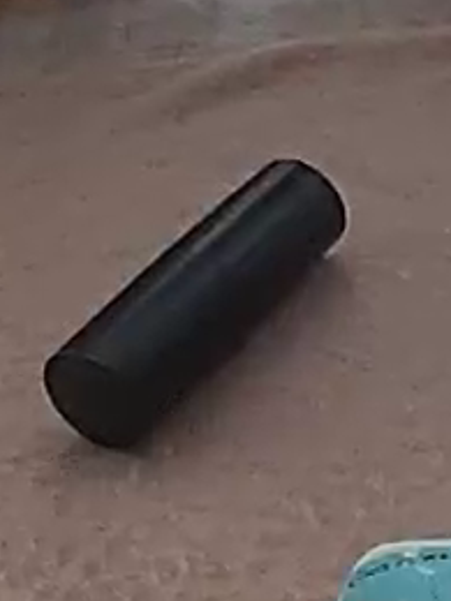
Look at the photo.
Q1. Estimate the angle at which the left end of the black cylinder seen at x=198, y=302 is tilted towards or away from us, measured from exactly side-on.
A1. towards by 35°

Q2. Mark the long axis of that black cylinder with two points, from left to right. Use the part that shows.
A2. x=72, y=428 and x=329, y=181

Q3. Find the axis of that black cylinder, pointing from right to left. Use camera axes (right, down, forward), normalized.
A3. [-0.58, 0.57, -0.58]

